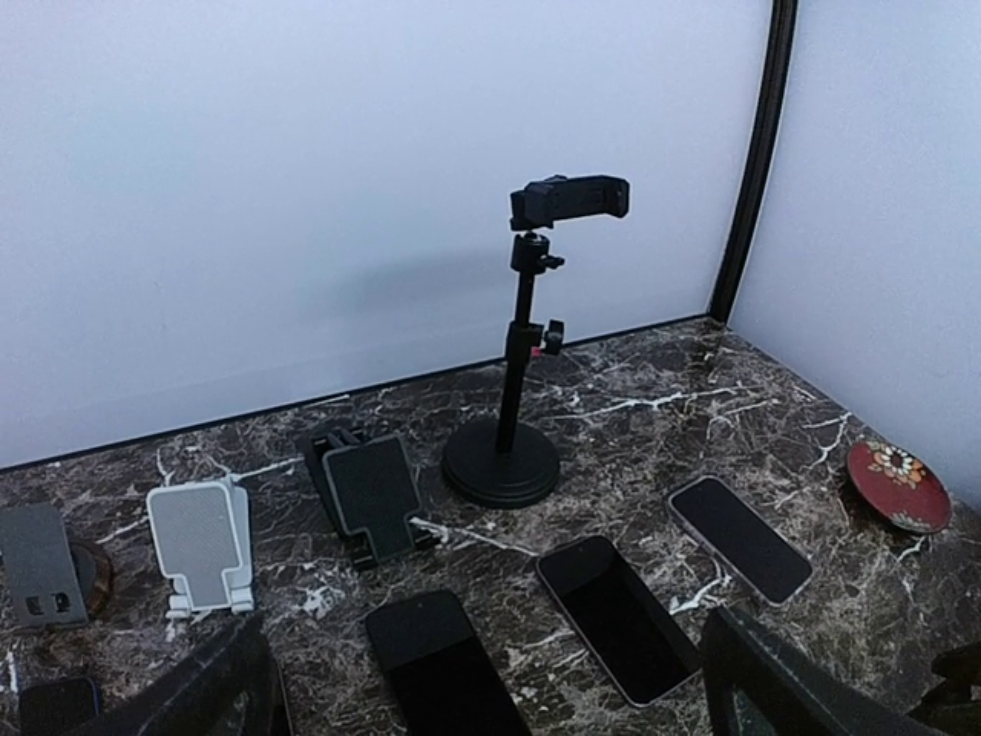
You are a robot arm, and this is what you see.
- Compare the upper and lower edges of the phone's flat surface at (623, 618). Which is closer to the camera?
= Lower
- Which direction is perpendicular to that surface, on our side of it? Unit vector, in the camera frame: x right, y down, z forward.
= [0.06, -0.82, -0.58]
